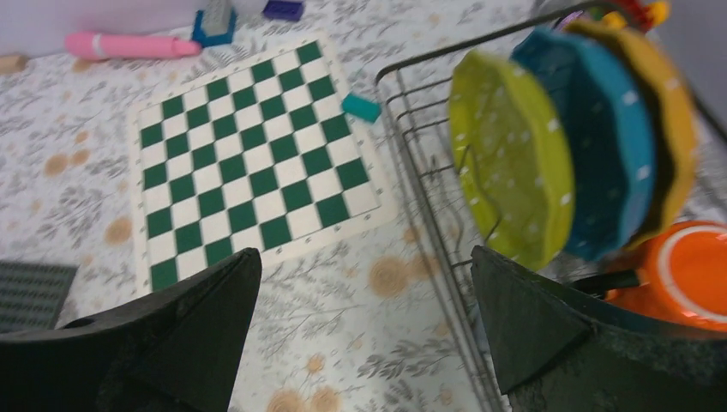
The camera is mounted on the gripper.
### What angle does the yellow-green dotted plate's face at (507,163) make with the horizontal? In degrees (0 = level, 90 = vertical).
86°.

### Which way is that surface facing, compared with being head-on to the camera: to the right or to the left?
Left.

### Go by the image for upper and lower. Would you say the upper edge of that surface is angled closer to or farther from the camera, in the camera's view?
Closer.

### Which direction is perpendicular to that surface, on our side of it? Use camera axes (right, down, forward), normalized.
x=-0.97, y=0.25, z=0.00

